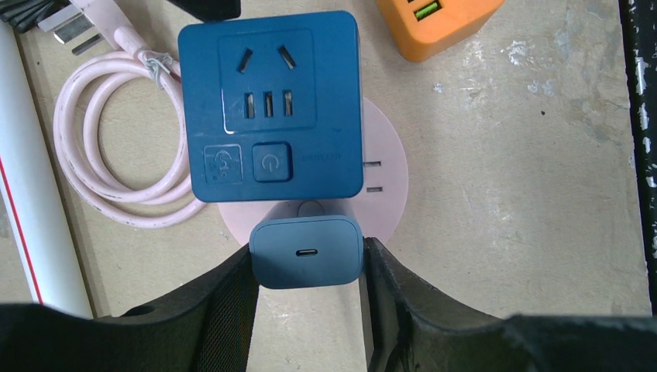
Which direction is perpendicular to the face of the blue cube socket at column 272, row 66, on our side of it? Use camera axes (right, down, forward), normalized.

[-0.10, 0.11, -0.99]

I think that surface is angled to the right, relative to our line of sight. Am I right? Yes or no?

no

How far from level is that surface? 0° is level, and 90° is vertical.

0°

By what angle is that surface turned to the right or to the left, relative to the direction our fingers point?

8° left

